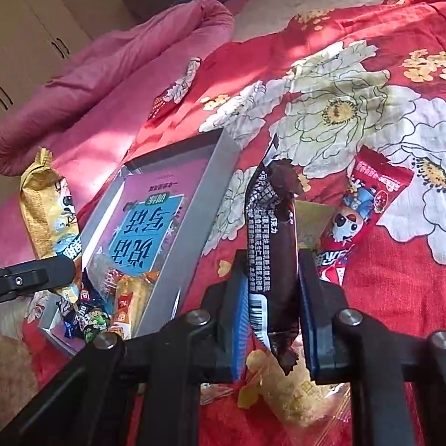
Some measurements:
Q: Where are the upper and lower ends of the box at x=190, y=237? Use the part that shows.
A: x=234, y=134 and x=152, y=342
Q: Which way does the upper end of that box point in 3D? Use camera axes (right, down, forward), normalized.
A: (0.30, -0.83, 0.48)
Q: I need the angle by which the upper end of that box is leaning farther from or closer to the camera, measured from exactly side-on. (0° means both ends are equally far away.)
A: farther by 28 degrees
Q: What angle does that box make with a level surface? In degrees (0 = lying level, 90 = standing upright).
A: 2 degrees
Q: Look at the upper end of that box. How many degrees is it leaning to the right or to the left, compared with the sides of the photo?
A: right by 22 degrees
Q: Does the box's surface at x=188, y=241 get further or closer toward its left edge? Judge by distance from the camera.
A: closer
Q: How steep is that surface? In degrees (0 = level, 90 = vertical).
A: 89 degrees
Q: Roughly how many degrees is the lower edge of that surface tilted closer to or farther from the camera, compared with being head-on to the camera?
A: closer by 4 degrees
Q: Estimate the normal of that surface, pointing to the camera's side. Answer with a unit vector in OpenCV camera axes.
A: (0.77, -0.09, -0.63)
